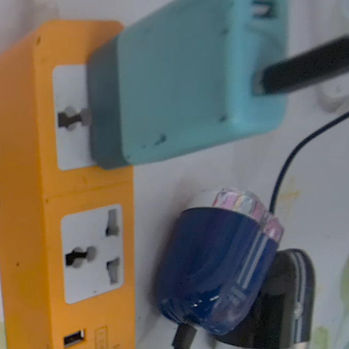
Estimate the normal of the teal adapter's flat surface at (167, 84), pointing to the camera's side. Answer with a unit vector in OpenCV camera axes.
(-0.55, 0.02, -0.84)
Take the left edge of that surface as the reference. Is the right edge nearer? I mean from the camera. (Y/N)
Y
